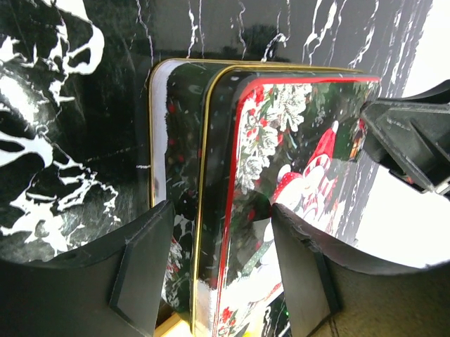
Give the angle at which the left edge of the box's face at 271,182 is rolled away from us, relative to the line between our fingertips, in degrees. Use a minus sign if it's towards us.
-45
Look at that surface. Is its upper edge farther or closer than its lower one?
Closer.
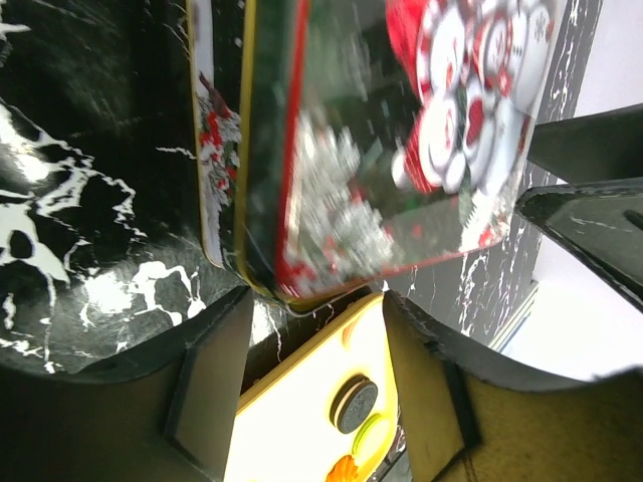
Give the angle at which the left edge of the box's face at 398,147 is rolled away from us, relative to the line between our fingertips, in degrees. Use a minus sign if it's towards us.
-40
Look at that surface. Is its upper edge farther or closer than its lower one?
Closer.
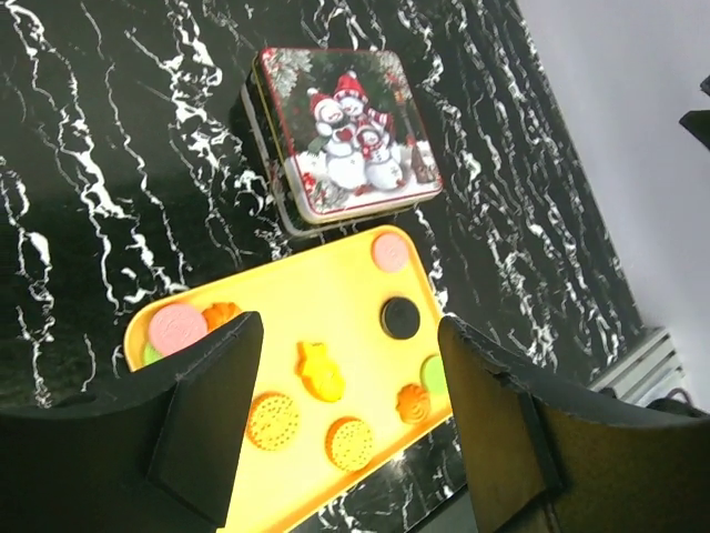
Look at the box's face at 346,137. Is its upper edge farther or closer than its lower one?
Farther.
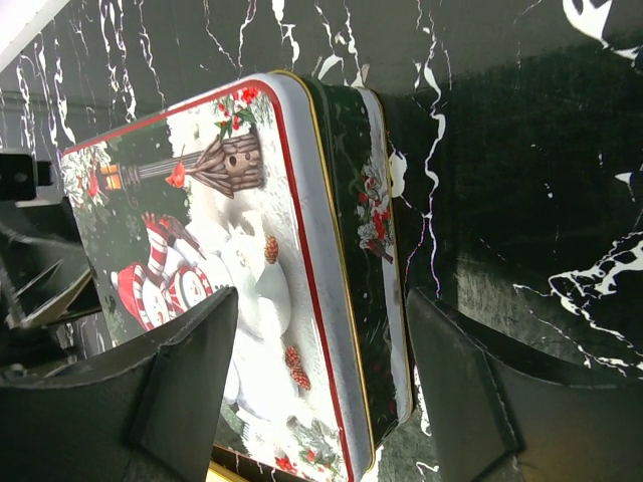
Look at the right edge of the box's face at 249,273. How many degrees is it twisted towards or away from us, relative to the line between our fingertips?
32 deg towards.
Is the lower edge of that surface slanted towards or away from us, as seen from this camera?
Away.
